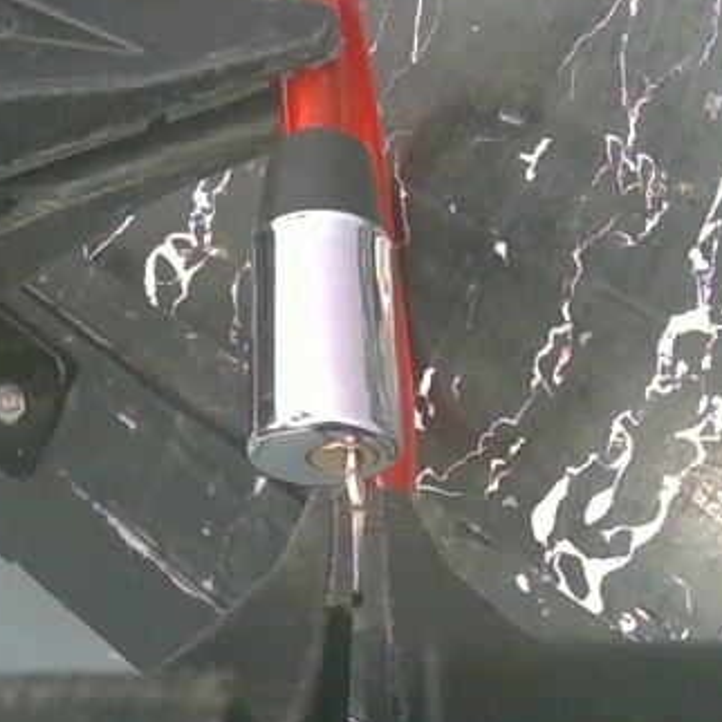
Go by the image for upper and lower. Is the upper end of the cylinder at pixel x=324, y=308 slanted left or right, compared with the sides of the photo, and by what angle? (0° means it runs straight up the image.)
0 degrees.
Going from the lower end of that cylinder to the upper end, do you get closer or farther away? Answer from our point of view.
Farther away.
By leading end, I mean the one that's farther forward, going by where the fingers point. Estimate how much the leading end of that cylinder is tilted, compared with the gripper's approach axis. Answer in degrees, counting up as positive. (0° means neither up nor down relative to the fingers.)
17
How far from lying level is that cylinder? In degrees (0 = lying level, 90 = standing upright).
23 degrees.
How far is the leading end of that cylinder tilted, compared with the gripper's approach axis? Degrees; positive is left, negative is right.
1
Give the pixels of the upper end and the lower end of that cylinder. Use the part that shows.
x=322, y=128 and x=325, y=482
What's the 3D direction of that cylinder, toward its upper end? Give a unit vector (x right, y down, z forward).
(-0.02, -0.91, 0.41)
